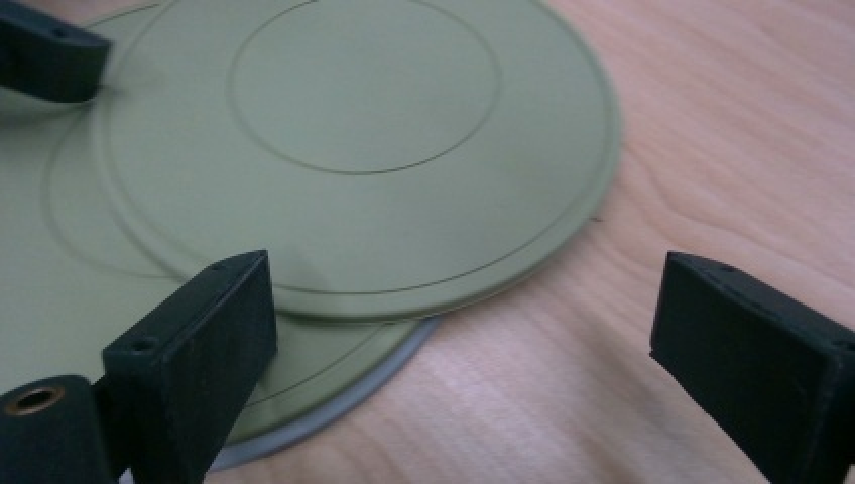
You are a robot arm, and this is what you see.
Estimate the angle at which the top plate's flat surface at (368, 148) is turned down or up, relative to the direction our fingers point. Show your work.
Normal (right, down, forward): (0.06, -0.46, -0.89)
Fingers: (-0.01, -0.31, 0.95)
Result: 45° up
